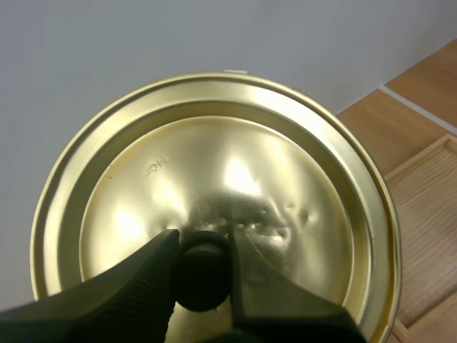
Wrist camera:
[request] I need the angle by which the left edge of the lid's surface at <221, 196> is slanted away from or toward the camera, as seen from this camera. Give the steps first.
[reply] Normal (right, down, forward): (-0.09, -0.02, -1.00)
Result: 7 deg away from the camera
